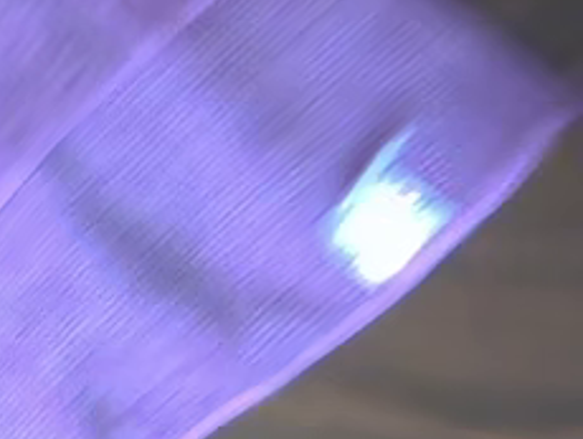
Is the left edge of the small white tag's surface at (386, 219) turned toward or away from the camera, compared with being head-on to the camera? toward
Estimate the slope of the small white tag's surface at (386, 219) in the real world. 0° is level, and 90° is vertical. 0 degrees
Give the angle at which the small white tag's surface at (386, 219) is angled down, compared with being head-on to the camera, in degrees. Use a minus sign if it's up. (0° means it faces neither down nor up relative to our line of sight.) 0
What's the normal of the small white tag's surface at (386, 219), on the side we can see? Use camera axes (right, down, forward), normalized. x=0.21, y=0.00, z=-0.98
